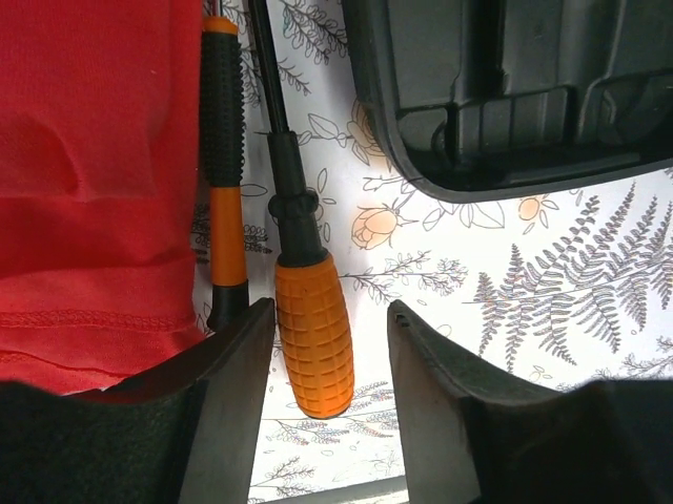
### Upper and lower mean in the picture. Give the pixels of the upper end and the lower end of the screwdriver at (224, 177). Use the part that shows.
(218, 1) and (230, 330)

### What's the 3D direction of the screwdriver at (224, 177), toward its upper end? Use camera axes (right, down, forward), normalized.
[0.04, -0.95, -0.30]

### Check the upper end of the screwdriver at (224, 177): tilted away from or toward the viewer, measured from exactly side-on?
Toward

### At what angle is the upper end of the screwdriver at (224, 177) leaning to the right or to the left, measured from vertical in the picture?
Left by 2°

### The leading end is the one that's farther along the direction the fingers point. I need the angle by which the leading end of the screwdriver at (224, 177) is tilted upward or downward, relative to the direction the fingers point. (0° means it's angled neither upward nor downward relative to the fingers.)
Up by 58°

